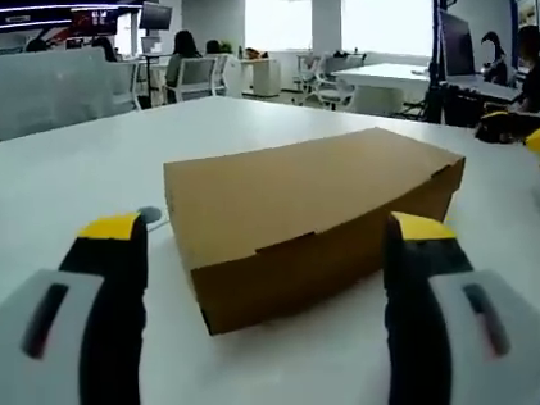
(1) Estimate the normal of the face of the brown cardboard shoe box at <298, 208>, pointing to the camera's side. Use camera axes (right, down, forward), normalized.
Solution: (-0.01, -0.84, -0.54)
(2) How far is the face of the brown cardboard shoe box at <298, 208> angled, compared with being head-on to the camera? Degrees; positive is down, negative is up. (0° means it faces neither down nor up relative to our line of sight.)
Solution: -56
